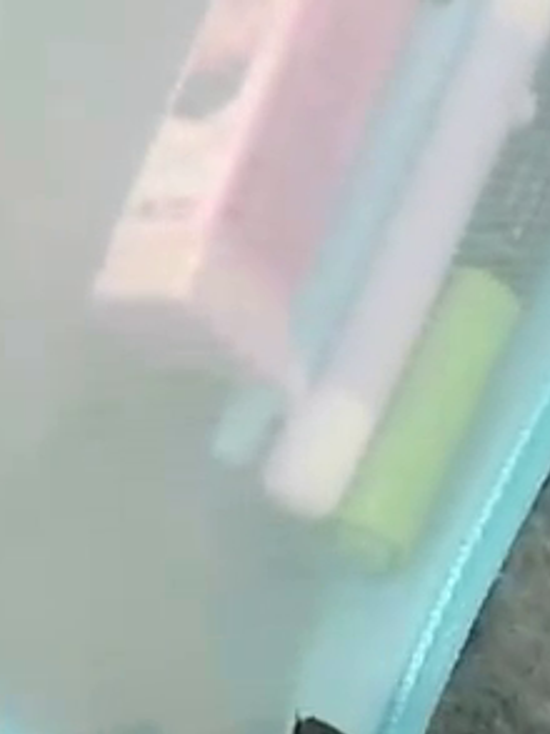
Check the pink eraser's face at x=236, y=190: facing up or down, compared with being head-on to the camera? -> Up
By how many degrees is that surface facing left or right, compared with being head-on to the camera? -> Right by 7 deg
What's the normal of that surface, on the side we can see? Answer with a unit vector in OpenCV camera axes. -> [0.15, -0.26, -0.95]
